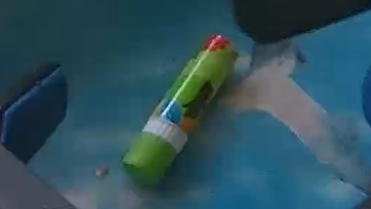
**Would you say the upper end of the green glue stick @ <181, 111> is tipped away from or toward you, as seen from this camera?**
away

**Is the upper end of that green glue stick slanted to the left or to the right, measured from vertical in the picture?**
right

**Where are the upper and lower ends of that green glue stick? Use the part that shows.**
<227, 38> and <135, 183>

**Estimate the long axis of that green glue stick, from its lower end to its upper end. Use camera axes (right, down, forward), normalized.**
[0.49, -0.78, 0.39]

